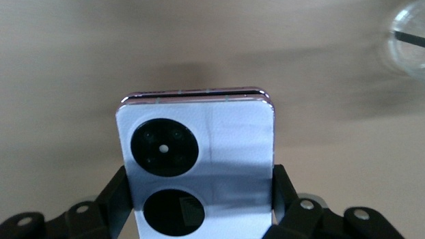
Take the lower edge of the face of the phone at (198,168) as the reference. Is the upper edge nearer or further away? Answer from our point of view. nearer
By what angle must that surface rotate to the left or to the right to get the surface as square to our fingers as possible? turn it to the right by 1 deg
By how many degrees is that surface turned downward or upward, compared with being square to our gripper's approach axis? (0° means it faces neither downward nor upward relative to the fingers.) downward by 10 deg
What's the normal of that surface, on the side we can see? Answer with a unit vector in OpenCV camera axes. x=-0.04, y=0.43, z=-0.90
